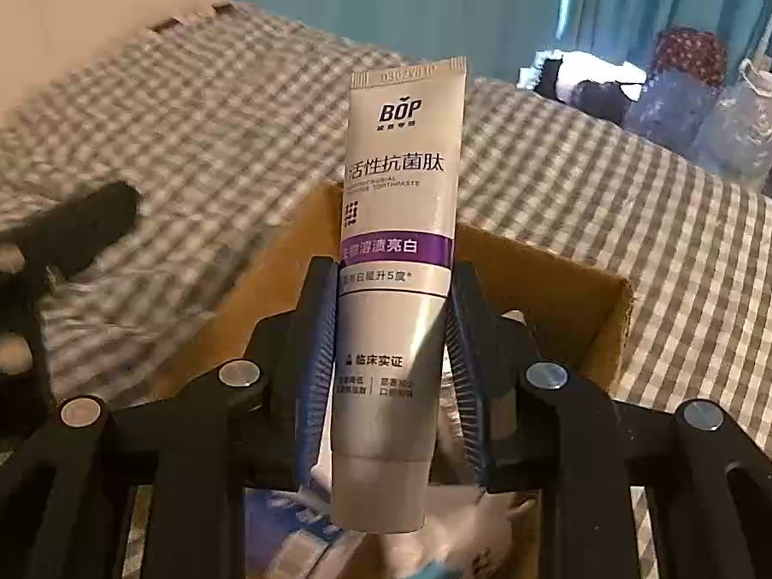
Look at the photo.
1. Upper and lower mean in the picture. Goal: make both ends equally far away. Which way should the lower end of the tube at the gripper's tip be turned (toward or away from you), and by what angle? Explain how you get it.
Ends: lower <372, 532>; upper <411, 53>
Axis, upper to lower (right, down, forward): x=-0.08, y=0.99, z=-0.12
Result: turn it away from me by 8°
